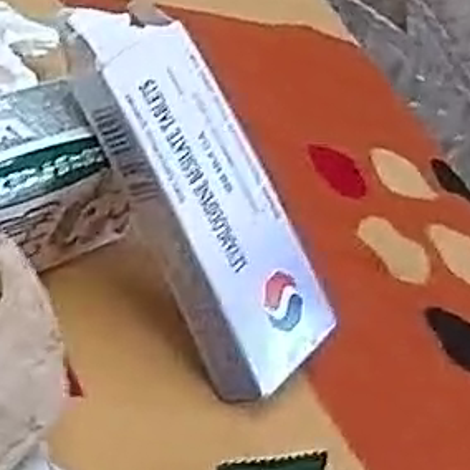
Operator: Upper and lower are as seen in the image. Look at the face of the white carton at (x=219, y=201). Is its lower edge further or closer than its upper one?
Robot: closer
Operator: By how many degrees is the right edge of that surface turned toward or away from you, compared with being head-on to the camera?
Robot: 49° away from me
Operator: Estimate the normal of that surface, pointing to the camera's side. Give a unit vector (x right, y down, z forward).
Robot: (0.74, -0.20, -0.64)
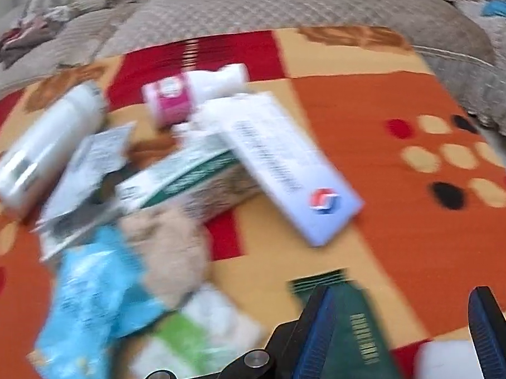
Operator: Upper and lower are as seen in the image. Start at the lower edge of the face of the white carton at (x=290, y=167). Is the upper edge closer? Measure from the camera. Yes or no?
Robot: no
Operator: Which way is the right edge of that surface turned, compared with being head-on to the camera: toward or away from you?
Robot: away from me
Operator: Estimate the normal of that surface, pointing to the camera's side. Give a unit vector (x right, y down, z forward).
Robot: (0.16, -0.22, -0.96)
